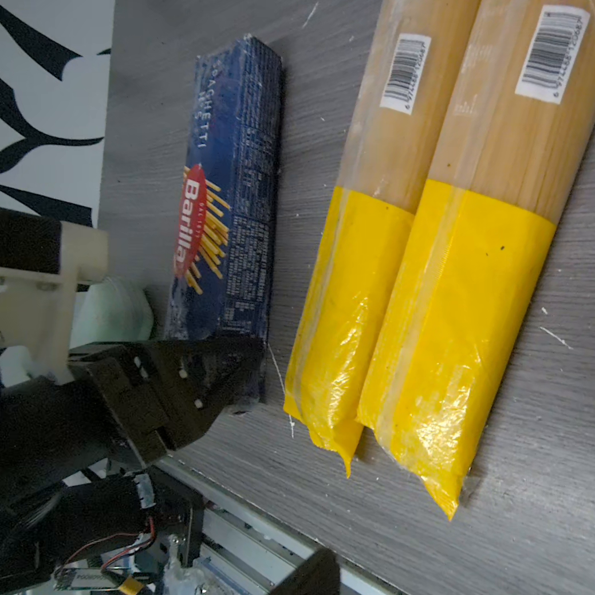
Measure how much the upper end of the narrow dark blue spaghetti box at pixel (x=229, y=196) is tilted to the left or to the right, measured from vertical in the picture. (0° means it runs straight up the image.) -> 5 deg right
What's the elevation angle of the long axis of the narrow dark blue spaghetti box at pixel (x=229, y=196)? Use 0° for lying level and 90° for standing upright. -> 0 deg
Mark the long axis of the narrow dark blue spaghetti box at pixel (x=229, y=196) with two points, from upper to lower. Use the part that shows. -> (x=244, y=32) and (x=216, y=341)
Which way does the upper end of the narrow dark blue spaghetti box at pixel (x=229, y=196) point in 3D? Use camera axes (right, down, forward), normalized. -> x=0.11, y=-0.99, z=0.04
